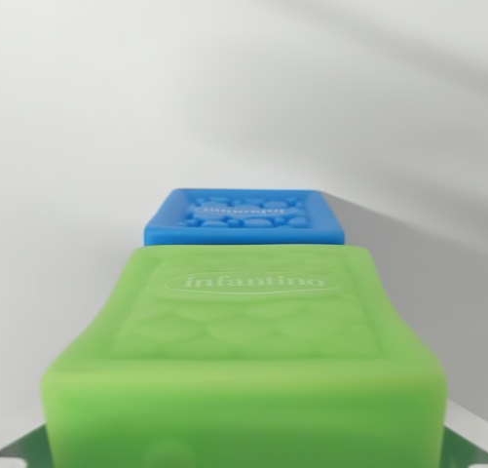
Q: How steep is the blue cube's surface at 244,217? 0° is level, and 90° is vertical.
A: 88 degrees
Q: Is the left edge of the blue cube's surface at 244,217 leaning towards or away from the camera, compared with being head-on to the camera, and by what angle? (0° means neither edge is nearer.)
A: 2 degrees towards the camera
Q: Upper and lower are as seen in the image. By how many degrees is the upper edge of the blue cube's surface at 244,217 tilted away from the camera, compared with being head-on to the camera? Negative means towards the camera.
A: 74
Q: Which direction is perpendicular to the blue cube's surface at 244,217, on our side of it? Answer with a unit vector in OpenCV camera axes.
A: x=0.01, y=-0.95, z=-0.30
